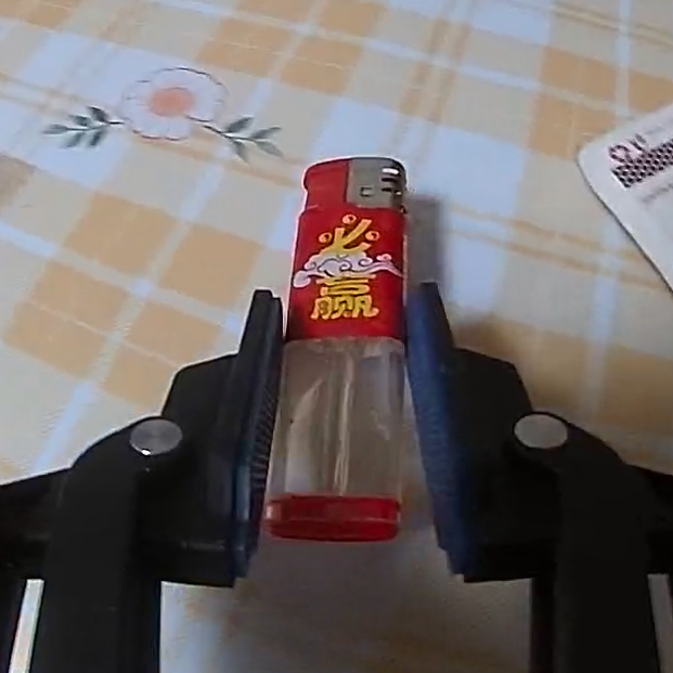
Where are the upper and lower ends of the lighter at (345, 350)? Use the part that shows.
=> (359, 156) and (331, 541)
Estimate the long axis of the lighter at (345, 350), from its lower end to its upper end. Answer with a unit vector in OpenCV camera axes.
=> [0.08, -0.96, 0.29]
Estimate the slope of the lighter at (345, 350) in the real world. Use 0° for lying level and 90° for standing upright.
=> 9°
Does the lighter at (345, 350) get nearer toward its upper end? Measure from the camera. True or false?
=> False
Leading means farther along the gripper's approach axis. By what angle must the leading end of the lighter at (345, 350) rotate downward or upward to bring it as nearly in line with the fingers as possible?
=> Turn it down by 42°
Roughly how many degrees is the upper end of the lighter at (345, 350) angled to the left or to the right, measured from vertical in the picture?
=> Right by 4°
